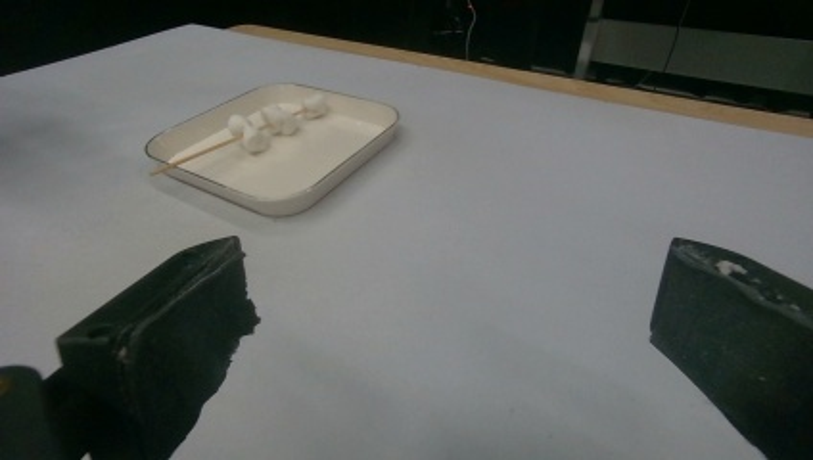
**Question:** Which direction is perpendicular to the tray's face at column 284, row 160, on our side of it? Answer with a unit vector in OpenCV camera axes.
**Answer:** [-0.01, -0.75, -0.66]

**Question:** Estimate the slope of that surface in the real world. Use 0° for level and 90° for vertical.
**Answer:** 1 degree

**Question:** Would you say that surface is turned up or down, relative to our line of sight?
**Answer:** up

